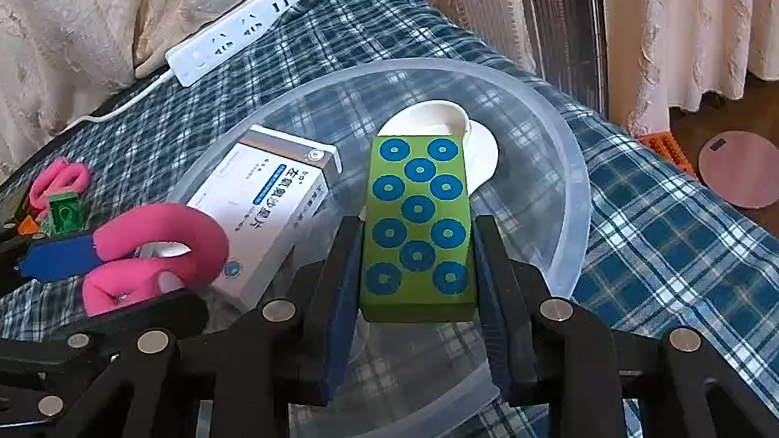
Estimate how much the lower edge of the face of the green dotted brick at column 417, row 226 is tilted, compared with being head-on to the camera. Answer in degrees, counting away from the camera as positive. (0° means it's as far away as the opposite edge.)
-30
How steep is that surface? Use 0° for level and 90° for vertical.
17°
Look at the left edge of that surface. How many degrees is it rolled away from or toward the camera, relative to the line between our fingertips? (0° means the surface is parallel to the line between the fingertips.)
away by 2°
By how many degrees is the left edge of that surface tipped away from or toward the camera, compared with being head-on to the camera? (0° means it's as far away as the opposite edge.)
away by 3°
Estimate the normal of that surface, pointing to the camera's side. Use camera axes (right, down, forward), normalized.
[-0.09, -0.52, -0.85]
